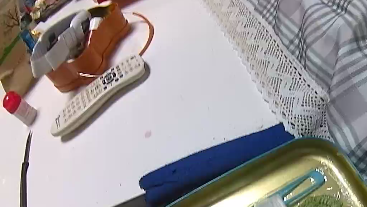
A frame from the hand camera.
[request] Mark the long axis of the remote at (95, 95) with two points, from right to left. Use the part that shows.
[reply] (142, 58) and (53, 136)
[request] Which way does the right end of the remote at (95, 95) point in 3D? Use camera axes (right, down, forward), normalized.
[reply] [0.82, -0.57, 0.08]
